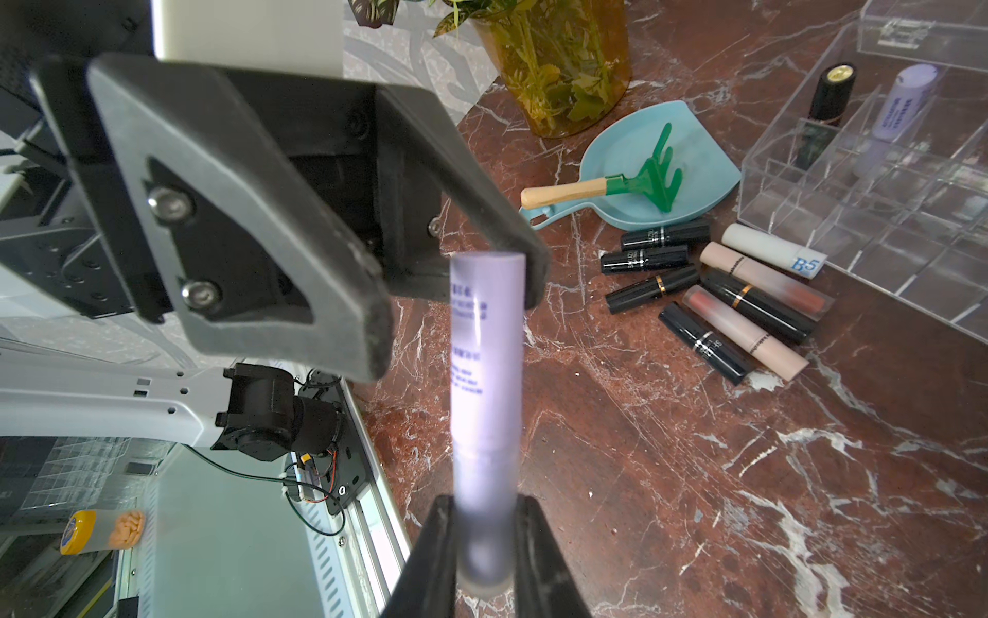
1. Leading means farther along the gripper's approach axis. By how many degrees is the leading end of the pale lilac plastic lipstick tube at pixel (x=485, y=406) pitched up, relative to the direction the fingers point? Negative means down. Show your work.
Ends: upper (x=486, y=252); lower (x=483, y=596)
Axis, lower to upper (right, down, forward): x=0.01, y=-0.98, z=-0.19
Fingers: x=-0.02, y=-0.44, z=0.90
Result: 75
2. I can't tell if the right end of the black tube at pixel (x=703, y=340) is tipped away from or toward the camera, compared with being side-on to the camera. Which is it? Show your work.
Ends: right (x=746, y=377); left (x=664, y=308)
Axis, left to right (right, down, forward): x=0.50, y=0.63, z=-0.60
Result: toward the camera
